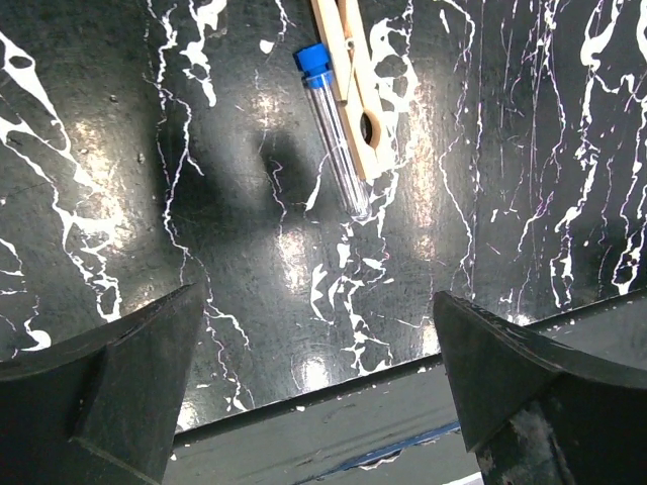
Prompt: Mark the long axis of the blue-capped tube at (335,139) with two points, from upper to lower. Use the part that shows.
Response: (306,48) and (361,221)

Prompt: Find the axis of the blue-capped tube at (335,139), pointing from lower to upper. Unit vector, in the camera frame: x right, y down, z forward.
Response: (-0.31, -0.82, -0.47)

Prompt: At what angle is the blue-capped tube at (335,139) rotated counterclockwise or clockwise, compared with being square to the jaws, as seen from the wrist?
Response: 20° counterclockwise.

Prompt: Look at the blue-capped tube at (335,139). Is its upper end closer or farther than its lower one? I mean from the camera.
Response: Closer.

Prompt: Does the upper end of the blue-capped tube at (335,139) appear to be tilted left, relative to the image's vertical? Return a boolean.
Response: True

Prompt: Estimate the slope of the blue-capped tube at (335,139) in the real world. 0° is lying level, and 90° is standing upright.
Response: 5°.

